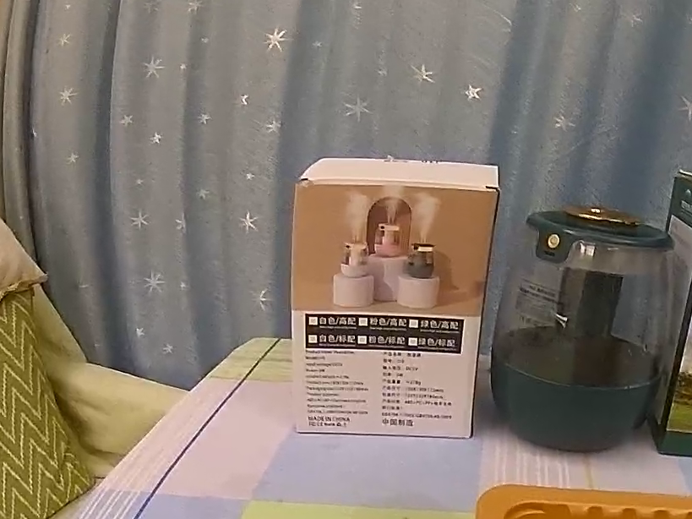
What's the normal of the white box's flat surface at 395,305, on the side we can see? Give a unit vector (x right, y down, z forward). (-0.20, 0.20, -0.96)
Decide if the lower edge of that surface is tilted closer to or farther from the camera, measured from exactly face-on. farther
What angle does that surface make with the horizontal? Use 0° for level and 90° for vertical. 88 degrees
